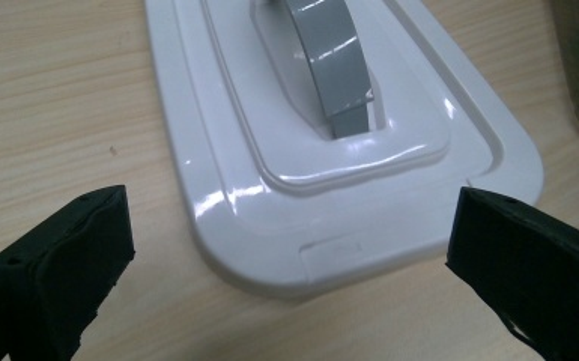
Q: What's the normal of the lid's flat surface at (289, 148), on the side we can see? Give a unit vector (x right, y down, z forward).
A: [0.12, -0.48, -0.87]
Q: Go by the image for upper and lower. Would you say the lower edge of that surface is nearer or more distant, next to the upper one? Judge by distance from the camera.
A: Nearer.
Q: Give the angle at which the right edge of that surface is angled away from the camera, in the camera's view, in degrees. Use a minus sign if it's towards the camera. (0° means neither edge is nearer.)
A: 8
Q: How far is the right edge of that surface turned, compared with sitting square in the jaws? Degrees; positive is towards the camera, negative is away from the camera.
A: -2
